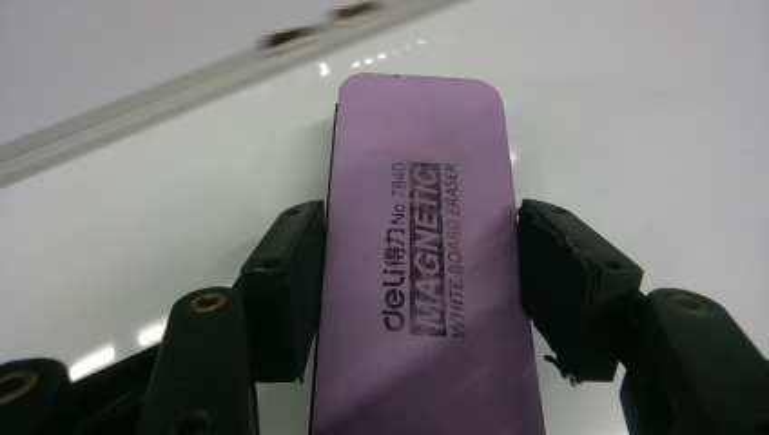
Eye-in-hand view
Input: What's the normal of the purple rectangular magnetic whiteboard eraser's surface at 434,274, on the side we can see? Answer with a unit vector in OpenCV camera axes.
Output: [0.05, -0.41, -0.91]
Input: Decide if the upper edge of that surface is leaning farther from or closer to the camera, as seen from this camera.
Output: Farther from the camera
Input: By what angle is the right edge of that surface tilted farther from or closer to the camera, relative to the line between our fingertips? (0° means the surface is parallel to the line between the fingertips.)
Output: Farther from the camera by 3 deg
